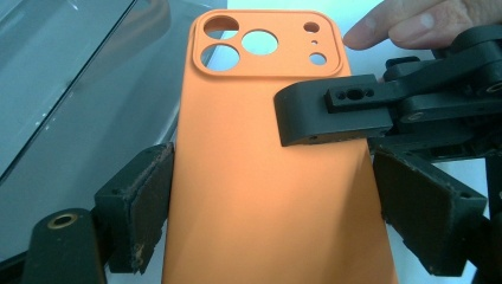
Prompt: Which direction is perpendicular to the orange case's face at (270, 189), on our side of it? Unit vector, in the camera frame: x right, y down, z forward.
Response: [0.01, -0.31, -0.95]

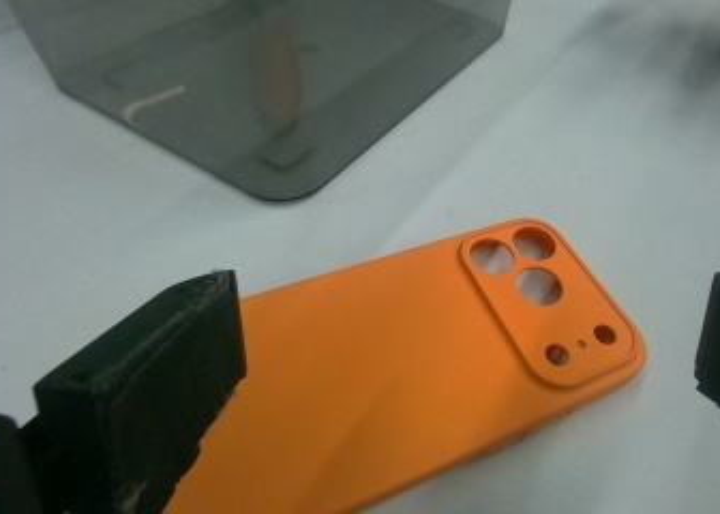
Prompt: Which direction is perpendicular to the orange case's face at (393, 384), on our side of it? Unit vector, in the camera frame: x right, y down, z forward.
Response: [-0.04, -0.60, -0.80]

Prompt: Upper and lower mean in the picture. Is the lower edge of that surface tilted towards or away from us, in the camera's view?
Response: towards us

